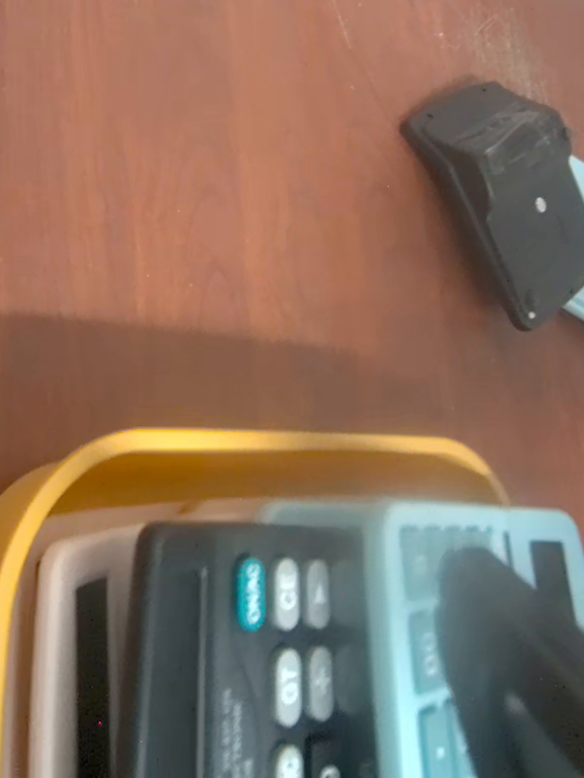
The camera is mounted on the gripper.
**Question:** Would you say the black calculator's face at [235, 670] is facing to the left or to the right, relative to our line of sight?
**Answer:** Right

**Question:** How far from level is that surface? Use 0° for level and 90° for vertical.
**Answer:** 4 deg

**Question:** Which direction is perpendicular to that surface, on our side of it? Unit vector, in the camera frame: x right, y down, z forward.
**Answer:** x=0.68, y=-0.15, z=-0.72

